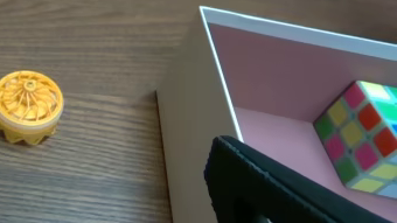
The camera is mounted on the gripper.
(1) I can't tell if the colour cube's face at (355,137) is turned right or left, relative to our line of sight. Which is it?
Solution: Left
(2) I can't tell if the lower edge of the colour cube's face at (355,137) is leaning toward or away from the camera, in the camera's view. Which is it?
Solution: Toward
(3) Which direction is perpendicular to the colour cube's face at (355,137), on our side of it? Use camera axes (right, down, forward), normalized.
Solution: [-0.91, -0.14, -0.38]
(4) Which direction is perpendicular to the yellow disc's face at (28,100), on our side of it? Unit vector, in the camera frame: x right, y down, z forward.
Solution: [0.40, -0.64, -0.66]
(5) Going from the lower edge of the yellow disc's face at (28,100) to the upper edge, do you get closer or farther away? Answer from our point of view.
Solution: Farther away
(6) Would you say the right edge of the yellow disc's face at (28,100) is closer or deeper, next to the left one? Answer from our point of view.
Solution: Deeper
